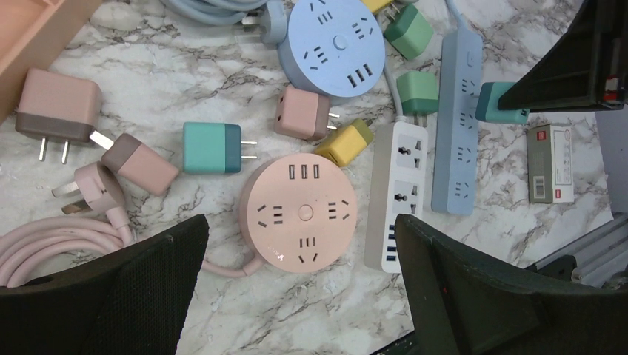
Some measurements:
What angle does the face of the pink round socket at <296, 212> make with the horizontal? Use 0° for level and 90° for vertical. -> 0°
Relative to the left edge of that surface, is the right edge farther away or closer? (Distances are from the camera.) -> Farther away
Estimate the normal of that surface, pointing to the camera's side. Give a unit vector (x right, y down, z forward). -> x=0.43, y=-0.05, z=-0.90
